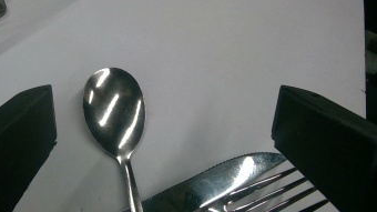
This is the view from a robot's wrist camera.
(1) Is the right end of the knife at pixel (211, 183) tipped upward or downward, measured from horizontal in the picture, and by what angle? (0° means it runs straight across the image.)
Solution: upward by 21 degrees
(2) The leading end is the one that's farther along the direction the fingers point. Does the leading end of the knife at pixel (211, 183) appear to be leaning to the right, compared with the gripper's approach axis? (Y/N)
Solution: Y
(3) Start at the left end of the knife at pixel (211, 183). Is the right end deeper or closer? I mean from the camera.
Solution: deeper
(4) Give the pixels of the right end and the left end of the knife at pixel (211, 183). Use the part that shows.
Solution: (283, 155) and (143, 209)
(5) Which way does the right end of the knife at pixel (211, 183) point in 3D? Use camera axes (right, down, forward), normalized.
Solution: x=0.85, y=-0.22, z=0.48
